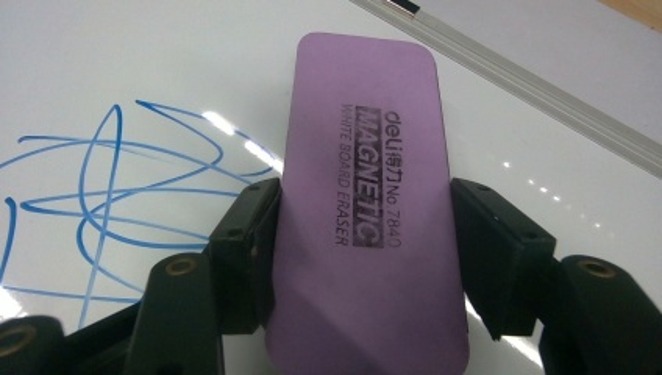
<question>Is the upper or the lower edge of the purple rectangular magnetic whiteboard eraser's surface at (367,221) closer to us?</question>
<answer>the lower edge</answer>
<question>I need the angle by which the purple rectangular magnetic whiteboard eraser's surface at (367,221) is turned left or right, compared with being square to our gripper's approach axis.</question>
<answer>4 deg right</answer>
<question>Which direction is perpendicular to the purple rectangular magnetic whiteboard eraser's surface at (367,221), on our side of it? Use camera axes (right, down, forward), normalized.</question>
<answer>x=0.06, y=-0.30, z=-0.95</answer>
